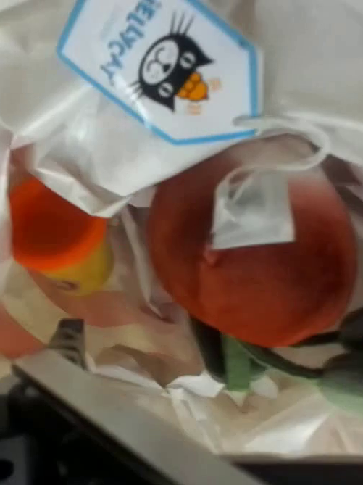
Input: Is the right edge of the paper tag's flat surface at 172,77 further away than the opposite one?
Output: No.
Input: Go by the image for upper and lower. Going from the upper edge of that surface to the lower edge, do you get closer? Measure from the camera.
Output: No.
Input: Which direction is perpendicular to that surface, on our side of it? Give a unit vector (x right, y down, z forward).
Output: x=-0.22, y=0.67, z=-0.71
